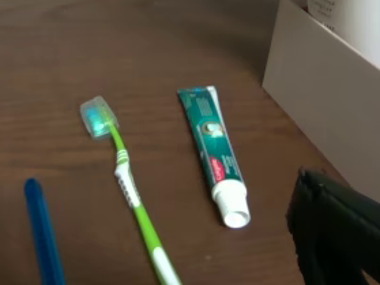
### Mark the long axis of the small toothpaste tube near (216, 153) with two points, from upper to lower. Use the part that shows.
(195, 86) and (240, 227)

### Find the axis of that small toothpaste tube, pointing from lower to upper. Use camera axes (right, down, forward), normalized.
[-0.16, -0.69, 0.70]

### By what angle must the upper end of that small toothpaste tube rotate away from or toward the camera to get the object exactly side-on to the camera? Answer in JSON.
{"turn": "toward", "degrees": 44}

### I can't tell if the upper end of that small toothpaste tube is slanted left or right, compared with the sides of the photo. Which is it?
left

